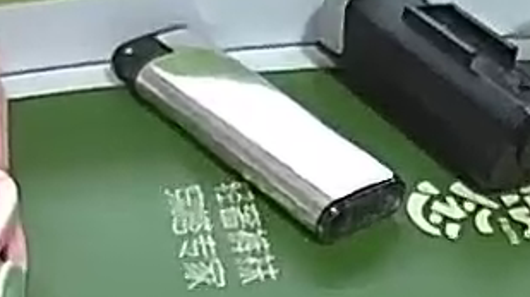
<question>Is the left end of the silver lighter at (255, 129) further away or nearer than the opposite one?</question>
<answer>further away</answer>
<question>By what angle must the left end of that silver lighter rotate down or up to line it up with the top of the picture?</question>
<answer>turn it down by 37 deg</answer>
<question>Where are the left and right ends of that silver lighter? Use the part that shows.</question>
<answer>(126, 35) and (383, 227)</answer>
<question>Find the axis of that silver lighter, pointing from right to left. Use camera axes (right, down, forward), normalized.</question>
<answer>x=-0.62, y=-0.48, z=0.62</answer>
